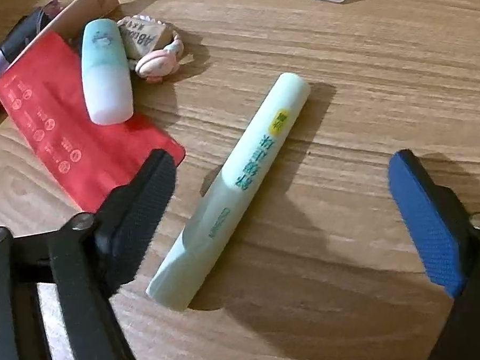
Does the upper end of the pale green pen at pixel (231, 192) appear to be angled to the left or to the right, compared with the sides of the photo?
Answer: right
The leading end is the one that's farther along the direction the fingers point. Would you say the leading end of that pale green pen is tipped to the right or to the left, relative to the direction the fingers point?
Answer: right
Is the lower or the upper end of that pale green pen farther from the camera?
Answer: upper
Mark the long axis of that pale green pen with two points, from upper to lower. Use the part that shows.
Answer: (299, 75) and (162, 306)
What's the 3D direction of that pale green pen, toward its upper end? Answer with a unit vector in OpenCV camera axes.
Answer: x=0.49, y=-0.85, z=0.21
